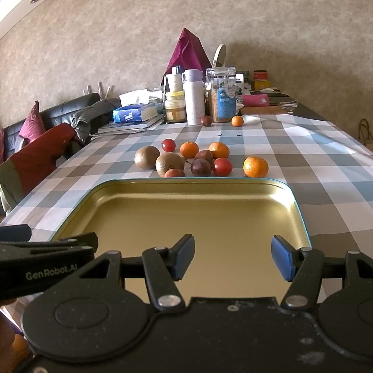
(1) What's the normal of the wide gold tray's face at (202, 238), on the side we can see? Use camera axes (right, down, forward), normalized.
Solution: x=-0.14, y=-0.84, z=-0.52
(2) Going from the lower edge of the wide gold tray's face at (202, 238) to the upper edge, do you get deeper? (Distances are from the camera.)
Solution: yes
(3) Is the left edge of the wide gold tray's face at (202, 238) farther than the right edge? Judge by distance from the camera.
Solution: yes
